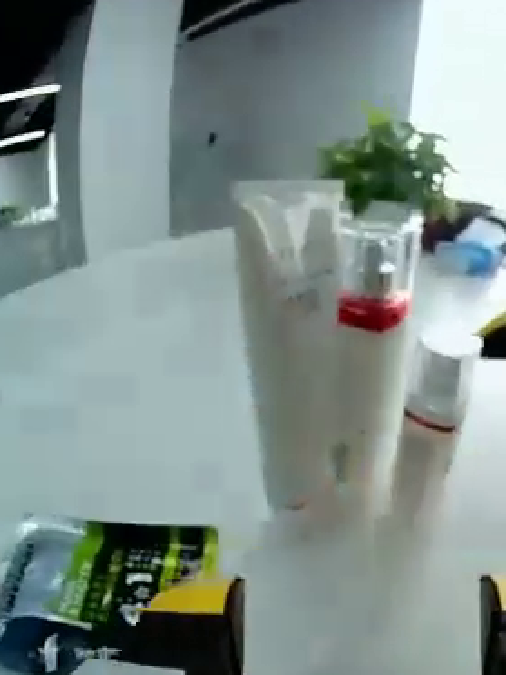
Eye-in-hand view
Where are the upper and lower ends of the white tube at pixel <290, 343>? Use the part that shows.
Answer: <289, 179> and <299, 508>
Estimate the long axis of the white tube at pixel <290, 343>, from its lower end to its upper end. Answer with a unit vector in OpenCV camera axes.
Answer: x=-0.08, y=-0.92, z=-0.38
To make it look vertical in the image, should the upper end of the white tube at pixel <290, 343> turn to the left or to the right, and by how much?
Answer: Turn it 2° to the right
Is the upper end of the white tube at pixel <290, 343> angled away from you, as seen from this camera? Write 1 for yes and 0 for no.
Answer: 0
